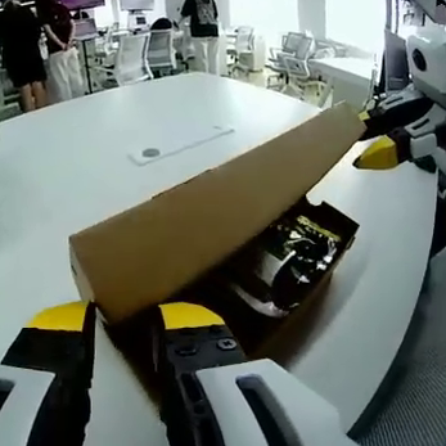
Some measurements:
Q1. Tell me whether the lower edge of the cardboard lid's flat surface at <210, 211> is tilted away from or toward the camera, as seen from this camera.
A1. Toward.

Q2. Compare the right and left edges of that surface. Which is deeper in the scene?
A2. Right.

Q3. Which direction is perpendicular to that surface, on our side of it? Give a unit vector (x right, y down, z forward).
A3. x=0.40, y=-0.46, z=-0.79

